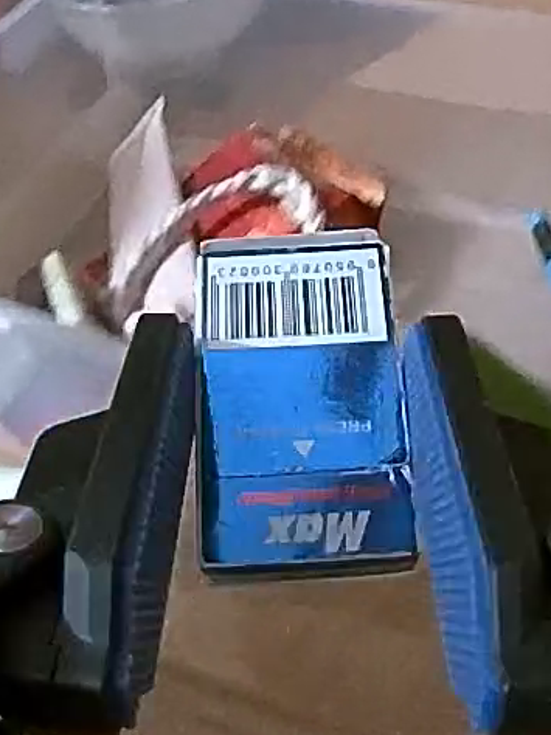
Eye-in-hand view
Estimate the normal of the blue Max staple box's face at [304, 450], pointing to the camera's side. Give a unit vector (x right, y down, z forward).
[-0.04, -0.36, -0.93]

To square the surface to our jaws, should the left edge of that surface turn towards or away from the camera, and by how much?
Turn it towards the camera by 2°

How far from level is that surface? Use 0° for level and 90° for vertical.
19°

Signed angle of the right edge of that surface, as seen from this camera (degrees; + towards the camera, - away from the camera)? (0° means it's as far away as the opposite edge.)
1

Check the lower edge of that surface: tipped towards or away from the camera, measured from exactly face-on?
Towards the camera

